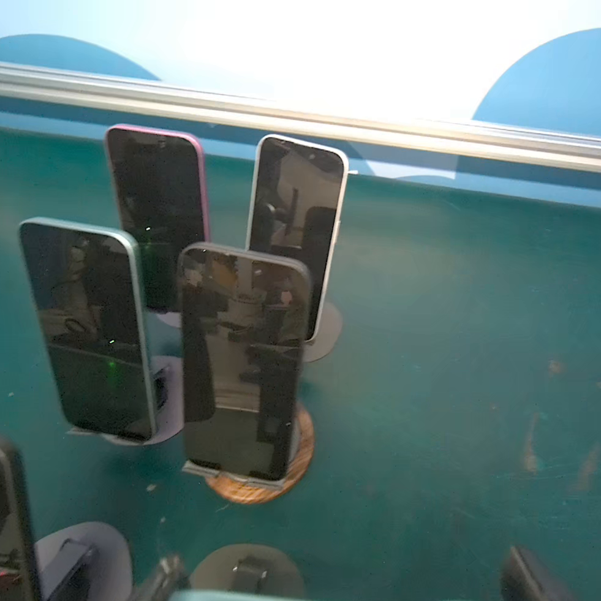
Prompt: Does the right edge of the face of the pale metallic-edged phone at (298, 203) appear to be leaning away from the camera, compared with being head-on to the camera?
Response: no

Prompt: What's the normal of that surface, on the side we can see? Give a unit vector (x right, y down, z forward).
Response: (-0.30, 0.26, -0.92)

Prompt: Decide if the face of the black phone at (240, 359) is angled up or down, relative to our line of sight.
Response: down

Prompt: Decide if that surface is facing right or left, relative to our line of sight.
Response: left

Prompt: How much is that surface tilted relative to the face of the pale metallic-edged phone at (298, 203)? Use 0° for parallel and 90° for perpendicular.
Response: 9°

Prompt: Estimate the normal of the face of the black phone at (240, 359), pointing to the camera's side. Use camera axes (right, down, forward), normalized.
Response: (-0.19, 0.38, -0.91)

